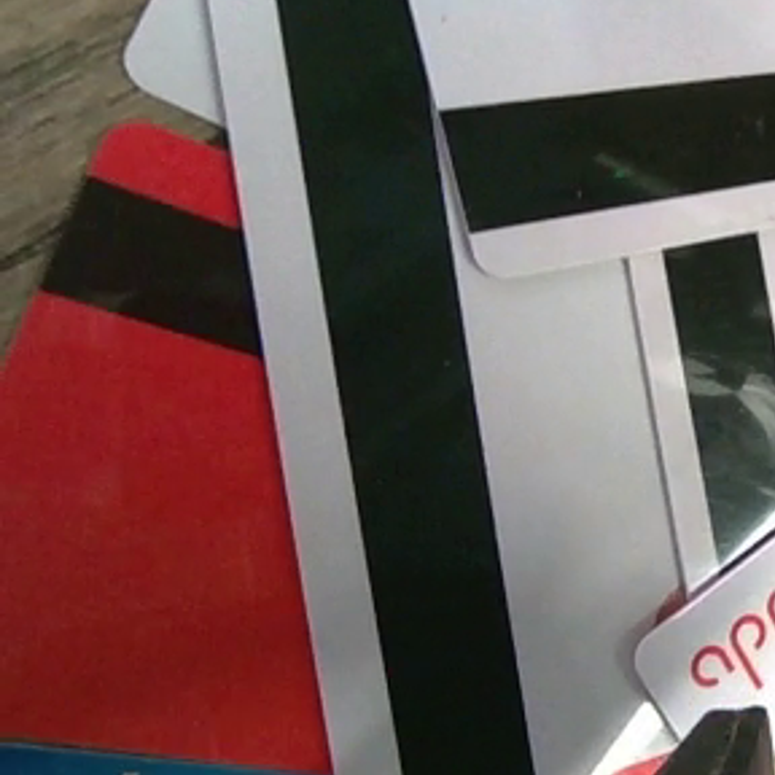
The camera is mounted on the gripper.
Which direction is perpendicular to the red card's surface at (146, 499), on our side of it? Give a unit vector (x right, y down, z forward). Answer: x=0.15, y=-0.01, z=-0.99
